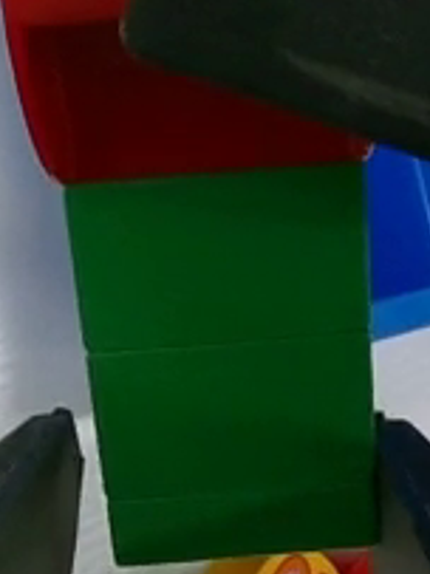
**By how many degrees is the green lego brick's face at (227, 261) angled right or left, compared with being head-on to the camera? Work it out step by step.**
Normal (right, down, forward): [-0.04, 0.41, -0.91]
Result: left by 2°

